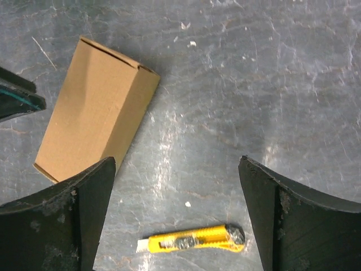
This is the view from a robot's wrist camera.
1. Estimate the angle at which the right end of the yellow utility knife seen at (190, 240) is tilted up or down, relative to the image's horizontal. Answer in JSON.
{"direction": "up", "degrees": 6}
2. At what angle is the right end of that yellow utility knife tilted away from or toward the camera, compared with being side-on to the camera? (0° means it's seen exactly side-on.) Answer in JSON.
{"direction": "toward", "degrees": 19}
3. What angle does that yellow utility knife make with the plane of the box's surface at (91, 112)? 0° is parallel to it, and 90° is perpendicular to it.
2 degrees.
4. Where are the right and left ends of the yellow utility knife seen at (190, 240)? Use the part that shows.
(243, 235) and (136, 245)
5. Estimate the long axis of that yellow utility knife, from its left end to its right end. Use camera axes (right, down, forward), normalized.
(0.93, -0.23, -0.28)
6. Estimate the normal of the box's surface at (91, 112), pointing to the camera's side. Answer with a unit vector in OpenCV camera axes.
(-0.30, 0.08, -0.95)
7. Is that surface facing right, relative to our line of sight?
No.
